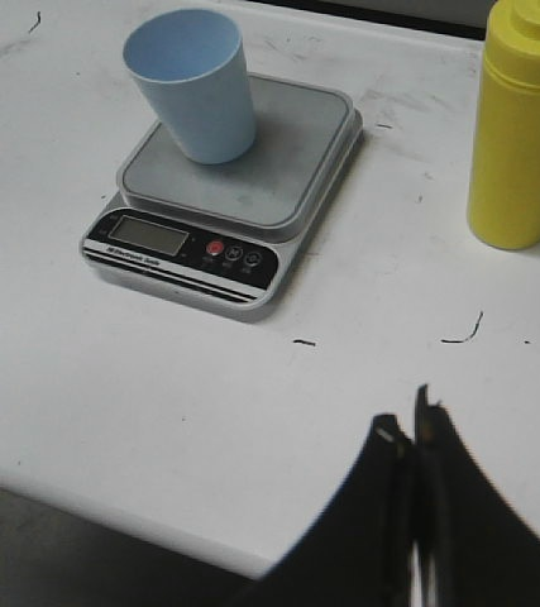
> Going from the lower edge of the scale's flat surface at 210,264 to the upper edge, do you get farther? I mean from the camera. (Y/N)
Y
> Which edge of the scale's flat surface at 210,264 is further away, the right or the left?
The left edge
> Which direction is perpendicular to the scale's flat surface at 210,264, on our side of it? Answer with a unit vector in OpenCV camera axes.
x=-0.25, y=-0.43, z=-0.87
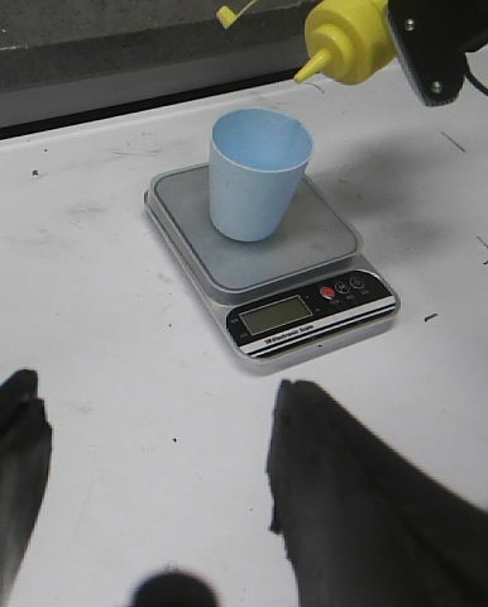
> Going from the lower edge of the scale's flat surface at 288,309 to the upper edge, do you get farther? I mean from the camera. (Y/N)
Y
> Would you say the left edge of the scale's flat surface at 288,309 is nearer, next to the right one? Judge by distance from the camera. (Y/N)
Y
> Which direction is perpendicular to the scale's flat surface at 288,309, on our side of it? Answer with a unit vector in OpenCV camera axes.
x=0.22, y=-0.55, z=-0.80
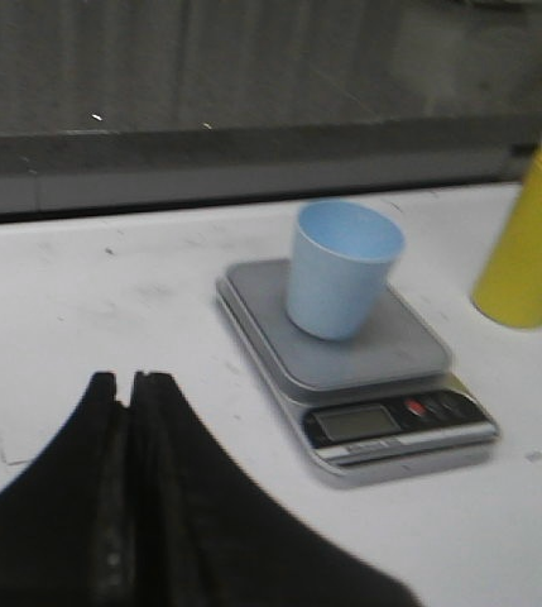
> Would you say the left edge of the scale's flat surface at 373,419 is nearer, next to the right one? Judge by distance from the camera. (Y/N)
Y
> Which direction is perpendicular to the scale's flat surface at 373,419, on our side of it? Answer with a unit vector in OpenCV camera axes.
x=0.28, y=-0.69, z=-0.66
